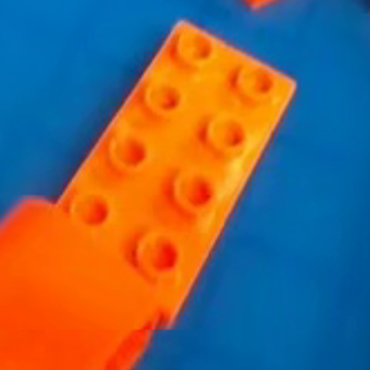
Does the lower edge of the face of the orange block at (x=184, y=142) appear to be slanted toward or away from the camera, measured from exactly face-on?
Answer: toward
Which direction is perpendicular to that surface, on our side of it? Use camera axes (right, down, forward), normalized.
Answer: x=0.20, y=-0.46, z=-0.86
